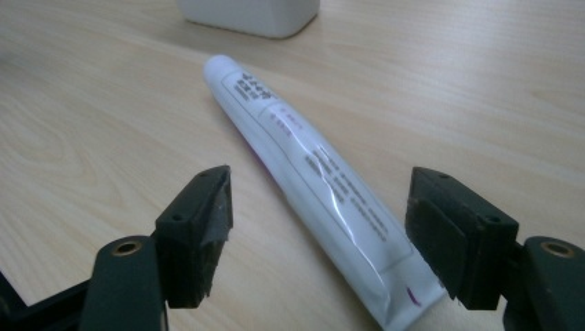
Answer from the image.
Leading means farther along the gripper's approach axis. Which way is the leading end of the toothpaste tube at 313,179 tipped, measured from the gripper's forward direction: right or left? left
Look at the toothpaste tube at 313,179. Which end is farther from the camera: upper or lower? the upper end
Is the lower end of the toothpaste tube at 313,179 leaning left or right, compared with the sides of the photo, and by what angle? 39° right
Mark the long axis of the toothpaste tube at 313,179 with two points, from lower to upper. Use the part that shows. 421,314 and 214,55
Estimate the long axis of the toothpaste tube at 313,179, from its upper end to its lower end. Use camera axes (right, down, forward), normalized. (0.52, 0.67, -0.53)
